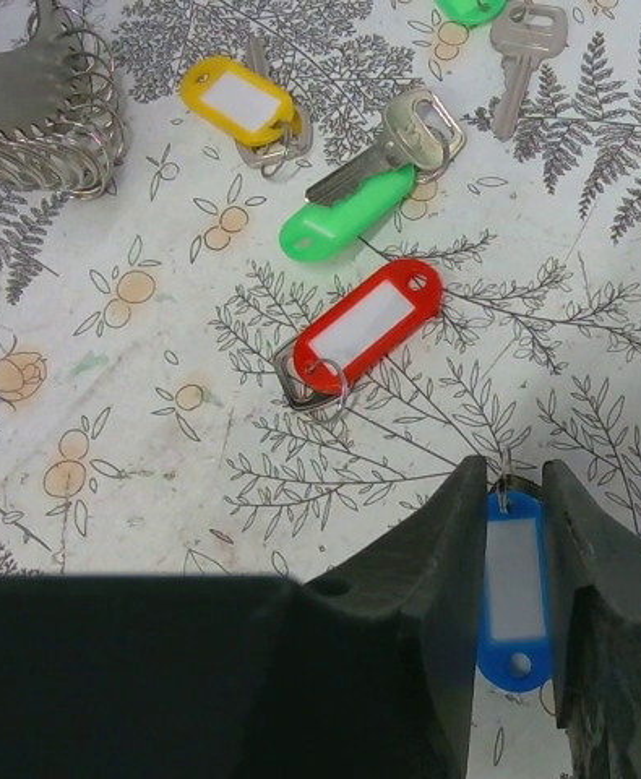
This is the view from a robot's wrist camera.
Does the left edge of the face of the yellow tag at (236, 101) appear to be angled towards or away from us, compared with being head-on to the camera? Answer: Away.
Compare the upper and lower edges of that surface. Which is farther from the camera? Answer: Upper.
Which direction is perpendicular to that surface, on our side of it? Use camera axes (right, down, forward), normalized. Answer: (-0.47, -0.28, -0.84)
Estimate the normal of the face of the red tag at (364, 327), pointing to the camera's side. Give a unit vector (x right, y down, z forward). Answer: (-0.37, -0.33, -0.87)
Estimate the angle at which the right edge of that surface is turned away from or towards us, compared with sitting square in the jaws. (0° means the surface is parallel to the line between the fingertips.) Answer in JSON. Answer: {"direction": "towards", "degrees": 5}
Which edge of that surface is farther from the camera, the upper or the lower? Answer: Upper.
